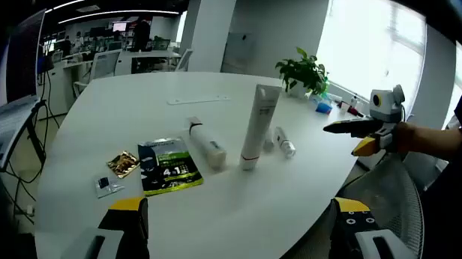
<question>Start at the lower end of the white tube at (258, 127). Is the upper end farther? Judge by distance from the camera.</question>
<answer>no</answer>
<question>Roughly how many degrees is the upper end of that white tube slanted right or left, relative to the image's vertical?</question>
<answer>15° right</answer>
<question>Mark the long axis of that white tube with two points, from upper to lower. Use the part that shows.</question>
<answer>(269, 84) and (246, 170)</answer>
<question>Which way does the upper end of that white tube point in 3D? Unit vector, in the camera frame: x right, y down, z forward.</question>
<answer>(0.16, -0.87, -0.47)</answer>
